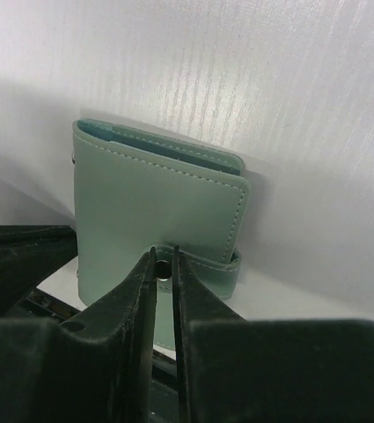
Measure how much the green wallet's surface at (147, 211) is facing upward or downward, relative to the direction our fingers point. 19 deg up
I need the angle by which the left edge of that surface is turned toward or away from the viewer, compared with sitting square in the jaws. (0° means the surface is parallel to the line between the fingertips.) 21 deg away
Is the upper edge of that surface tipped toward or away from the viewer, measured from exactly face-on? toward
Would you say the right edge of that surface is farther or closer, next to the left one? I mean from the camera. closer
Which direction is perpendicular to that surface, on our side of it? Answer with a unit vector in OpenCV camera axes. x=-0.33, y=0.48, z=-0.81
